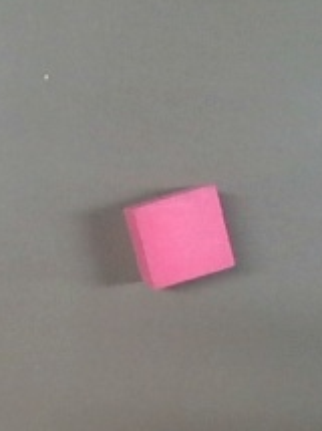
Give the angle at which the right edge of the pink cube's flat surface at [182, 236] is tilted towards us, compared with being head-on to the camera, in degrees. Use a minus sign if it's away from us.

-10

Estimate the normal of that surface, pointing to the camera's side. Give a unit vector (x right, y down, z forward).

(0.14, 0.01, -0.99)

